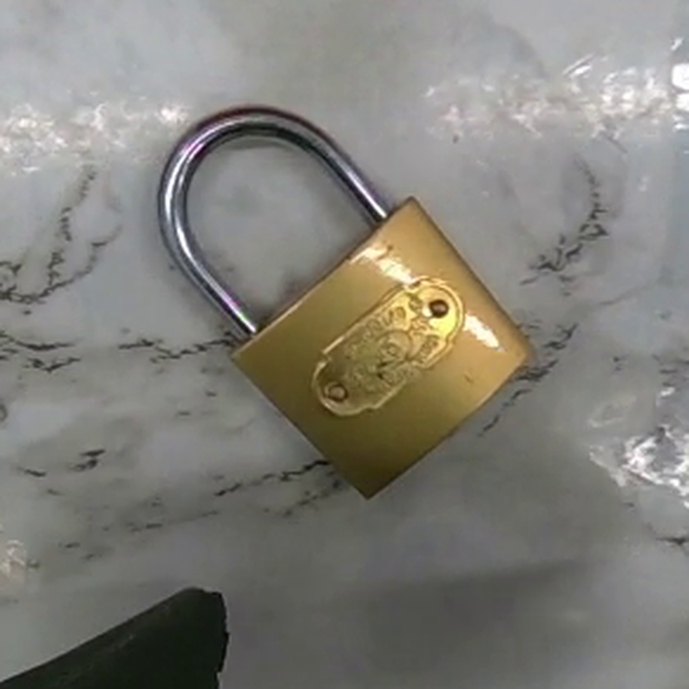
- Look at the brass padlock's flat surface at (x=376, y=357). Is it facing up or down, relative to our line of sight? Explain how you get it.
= Normal (right, down, forward): [0.08, 0.13, -0.99]
Result: Down.
